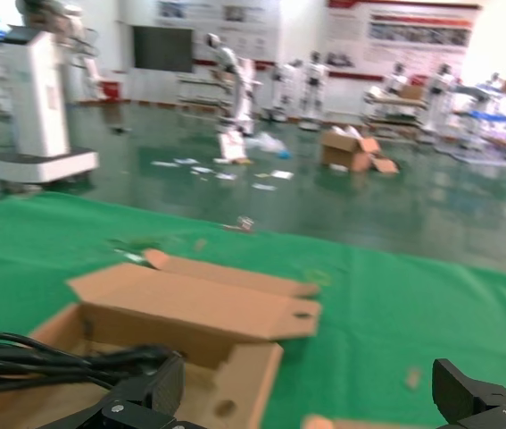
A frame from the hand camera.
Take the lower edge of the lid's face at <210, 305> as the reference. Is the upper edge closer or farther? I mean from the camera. farther
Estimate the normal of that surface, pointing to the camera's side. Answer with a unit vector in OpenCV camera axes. (0.13, -0.99, -0.10)
